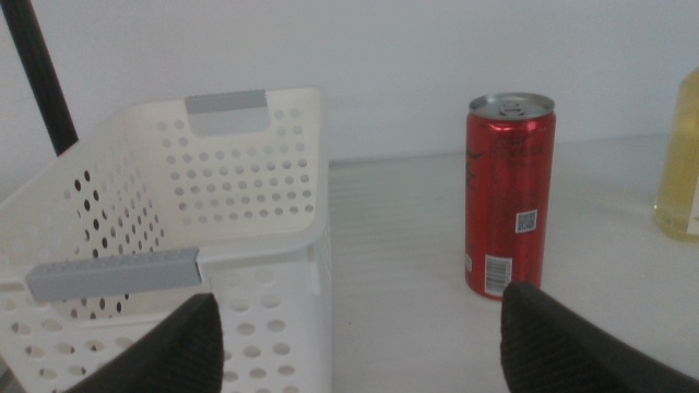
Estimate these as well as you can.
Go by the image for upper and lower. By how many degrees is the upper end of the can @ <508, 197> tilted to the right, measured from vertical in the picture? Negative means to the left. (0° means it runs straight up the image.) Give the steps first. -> Ends: upper <513, 93>; lower <503, 300>
Result: 3
